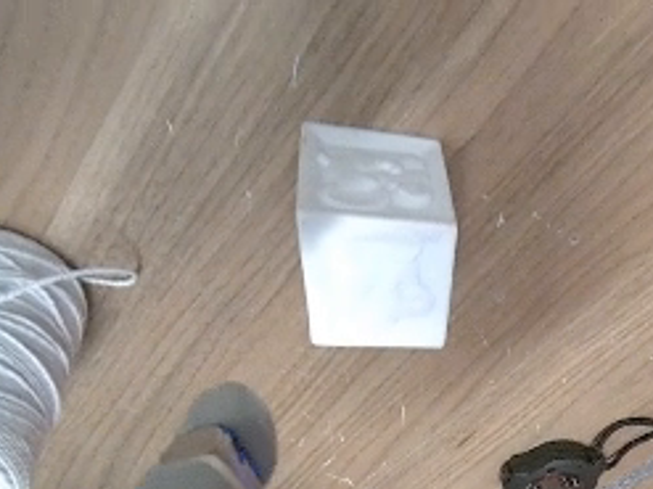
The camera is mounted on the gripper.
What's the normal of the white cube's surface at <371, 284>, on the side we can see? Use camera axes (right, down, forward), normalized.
x=-0.04, y=0.54, z=-0.84

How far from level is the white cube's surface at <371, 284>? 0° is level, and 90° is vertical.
3°

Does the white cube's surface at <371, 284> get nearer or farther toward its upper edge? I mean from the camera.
Nearer

